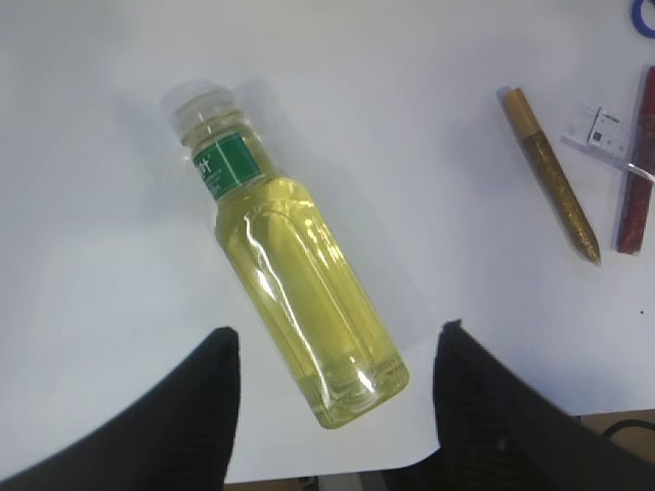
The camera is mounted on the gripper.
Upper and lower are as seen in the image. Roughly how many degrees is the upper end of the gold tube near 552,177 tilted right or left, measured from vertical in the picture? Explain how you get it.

Ends: upper 511,91; lower 596,265
Result: 26° left

